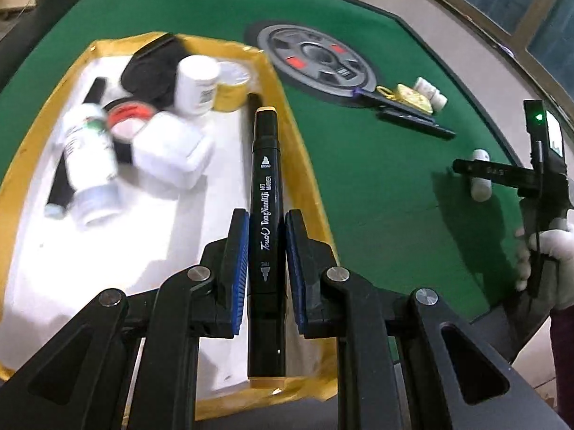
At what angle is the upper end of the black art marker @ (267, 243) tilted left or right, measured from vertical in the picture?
right by 1°

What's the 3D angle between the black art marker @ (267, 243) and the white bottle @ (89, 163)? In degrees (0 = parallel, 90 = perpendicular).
31°

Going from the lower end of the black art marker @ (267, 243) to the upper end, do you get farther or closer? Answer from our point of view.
farther

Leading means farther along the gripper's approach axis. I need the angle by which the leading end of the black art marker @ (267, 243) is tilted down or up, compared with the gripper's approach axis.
up by 34°

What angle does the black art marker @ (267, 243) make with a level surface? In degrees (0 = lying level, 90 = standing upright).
4°

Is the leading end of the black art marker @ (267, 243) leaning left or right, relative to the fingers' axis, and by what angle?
right by 1°

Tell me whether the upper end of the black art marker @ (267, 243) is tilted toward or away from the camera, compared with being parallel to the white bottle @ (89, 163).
away from the camera

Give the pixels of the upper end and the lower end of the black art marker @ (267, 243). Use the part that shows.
(269, 107) and (265, 377)

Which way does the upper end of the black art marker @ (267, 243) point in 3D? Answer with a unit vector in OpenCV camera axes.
x=-0.03, y=-0.90, z=0.44

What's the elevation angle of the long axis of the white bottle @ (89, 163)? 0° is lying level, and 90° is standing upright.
18°

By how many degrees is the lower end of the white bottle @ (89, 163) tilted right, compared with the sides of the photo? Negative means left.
8

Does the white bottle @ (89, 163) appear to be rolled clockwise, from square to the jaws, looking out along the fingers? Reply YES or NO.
NO

